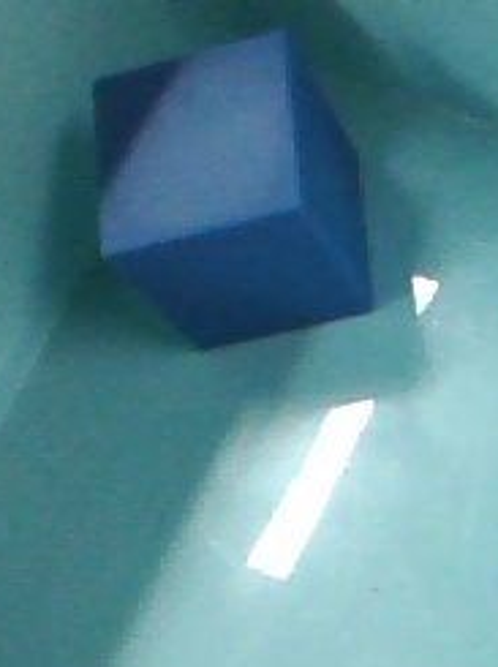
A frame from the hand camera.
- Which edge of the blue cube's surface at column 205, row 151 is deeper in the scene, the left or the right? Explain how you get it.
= Normal (right, down, forward): [-0.43, -0.47, -0.77]
Result: left
